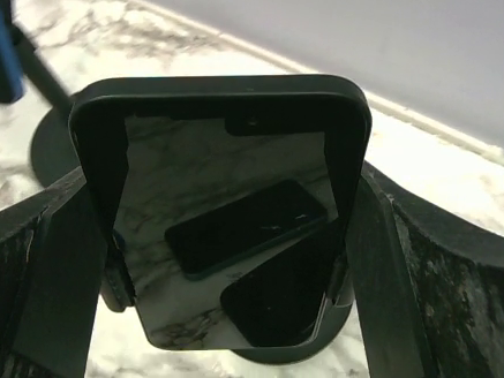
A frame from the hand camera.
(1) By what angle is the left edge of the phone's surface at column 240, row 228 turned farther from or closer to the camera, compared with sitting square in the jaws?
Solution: 1 deg closer to the camera
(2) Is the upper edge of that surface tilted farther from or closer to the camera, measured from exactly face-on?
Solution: Closer to the camera
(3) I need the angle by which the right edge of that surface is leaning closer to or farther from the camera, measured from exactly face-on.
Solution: 2 deg farther from the camera
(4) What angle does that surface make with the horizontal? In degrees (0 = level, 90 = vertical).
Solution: 75 deg
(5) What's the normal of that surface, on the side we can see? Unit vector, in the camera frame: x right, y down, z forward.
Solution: (0.03, 0.79, -0.62)
